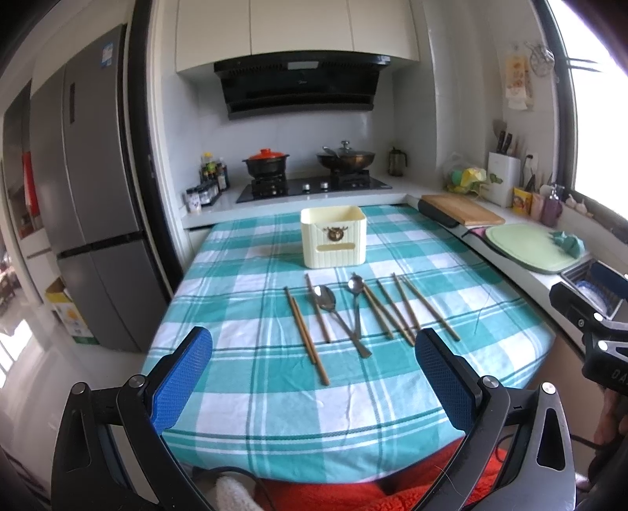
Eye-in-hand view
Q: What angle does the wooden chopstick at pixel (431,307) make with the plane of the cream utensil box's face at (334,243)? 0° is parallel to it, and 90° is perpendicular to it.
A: 80 degrees
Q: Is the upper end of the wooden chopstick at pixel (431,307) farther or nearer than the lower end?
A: Farther
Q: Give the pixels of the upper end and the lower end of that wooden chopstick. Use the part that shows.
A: (401,275) and (459,340)
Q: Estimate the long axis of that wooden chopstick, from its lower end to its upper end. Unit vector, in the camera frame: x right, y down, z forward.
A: [-0.21, -0.44, 0.87]
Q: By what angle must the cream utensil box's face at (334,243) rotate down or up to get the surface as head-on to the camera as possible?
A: Turn it up by 26 degrees
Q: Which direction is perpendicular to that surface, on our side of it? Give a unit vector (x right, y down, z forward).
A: [0.05, 0.48, -0.87]
